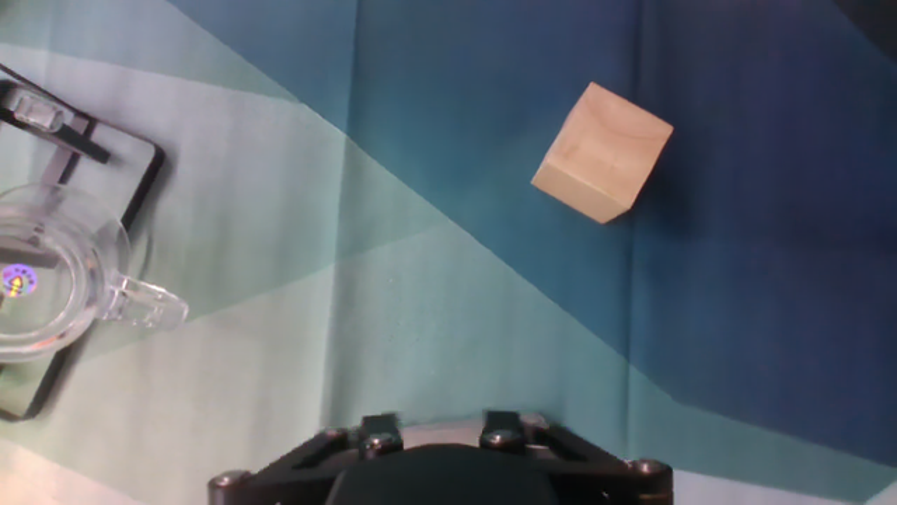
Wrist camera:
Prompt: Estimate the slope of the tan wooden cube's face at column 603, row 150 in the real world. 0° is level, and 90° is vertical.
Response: 2 degrees

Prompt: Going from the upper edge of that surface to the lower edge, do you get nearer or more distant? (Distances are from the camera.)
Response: Nearer

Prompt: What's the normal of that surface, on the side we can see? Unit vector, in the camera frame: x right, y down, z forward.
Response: x=0.01, y=-0.12, z=-0.99

